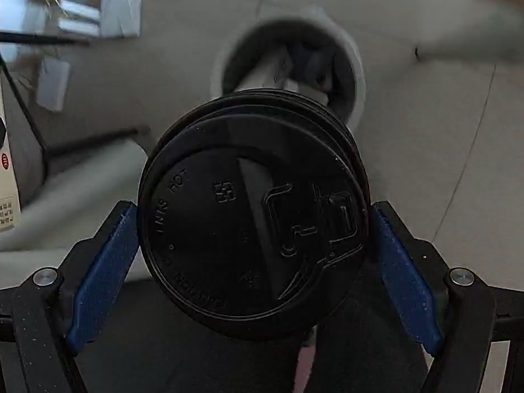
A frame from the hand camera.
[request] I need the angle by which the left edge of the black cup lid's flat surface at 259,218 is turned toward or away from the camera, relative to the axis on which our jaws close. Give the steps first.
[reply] Normal (right, down, forward): x=-0.06, y=0.26, z=-0.96
Line between the fingertips: x=1.00, y=0.00, z=0.02
Result: away by 5°
